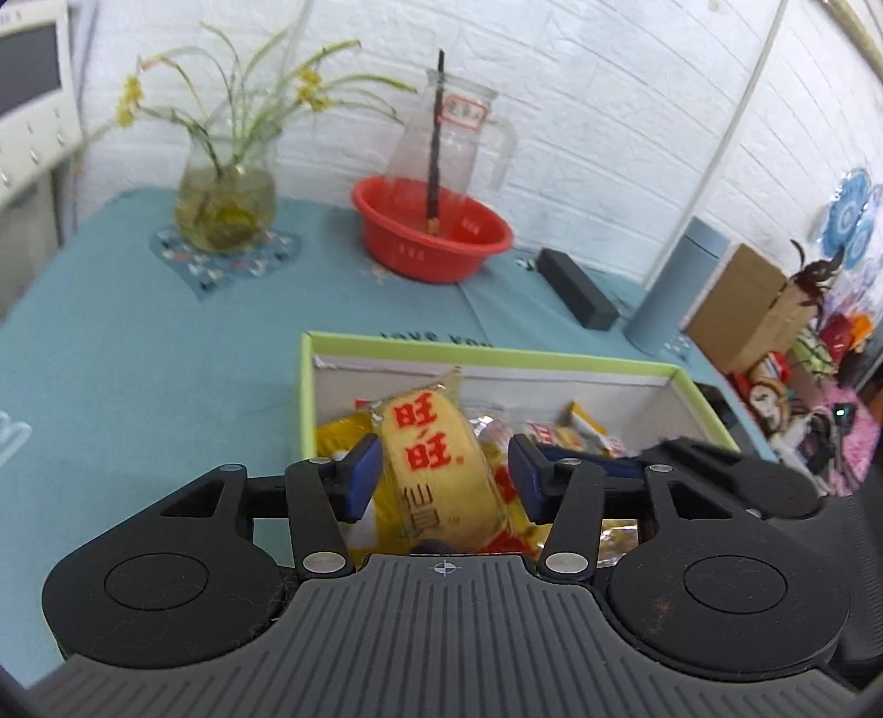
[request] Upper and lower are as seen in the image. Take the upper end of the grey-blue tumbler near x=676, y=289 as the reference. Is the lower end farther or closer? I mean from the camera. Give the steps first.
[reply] Ends: lower x=637, y=347; upper x=712, y=228
Axis, upper to lower (right, down, forward): (-0.32, 0.73, 0.60)
Result: farther
